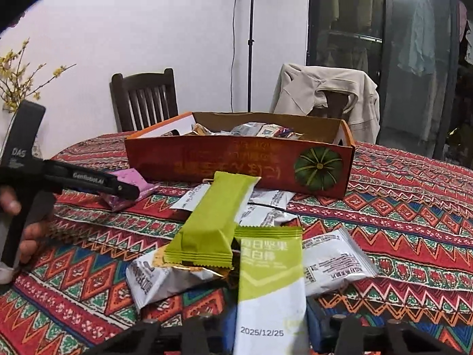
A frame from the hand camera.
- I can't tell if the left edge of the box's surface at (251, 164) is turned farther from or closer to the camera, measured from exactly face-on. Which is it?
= farther from the camera
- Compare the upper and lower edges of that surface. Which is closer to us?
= the upper edge
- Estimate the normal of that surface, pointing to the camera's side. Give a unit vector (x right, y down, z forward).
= [-0.31, 0.41, -0.86]
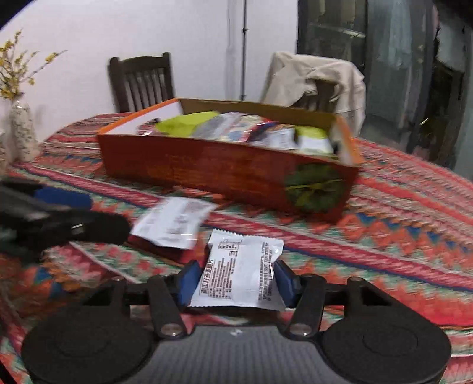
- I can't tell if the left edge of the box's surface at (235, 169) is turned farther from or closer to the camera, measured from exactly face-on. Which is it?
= farther from the camera
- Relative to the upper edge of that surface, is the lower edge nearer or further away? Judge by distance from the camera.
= further away
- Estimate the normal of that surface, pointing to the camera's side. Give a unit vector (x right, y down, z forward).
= [-0.31, 0.55, -0.77]
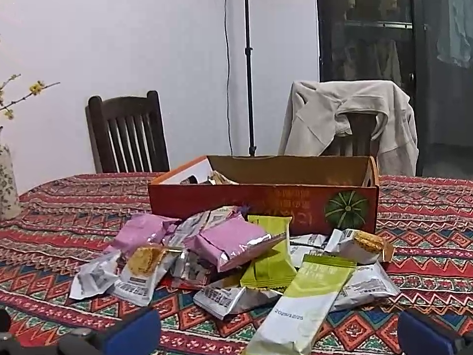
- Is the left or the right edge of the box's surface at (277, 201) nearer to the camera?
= the right edge
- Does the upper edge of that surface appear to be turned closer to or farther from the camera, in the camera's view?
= closer to the camera
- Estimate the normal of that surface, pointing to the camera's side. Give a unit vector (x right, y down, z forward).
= [-0.29, 0.26, -0.92]
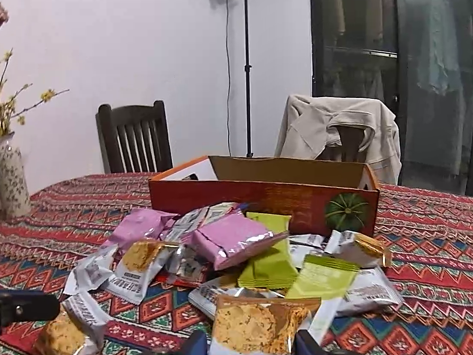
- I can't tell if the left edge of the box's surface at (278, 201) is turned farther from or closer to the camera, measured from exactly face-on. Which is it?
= farther from the camera
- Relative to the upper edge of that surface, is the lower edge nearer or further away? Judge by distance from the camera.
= further away
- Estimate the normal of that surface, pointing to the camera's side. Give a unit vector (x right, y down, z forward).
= [-0.30, 0.23, -0.93]
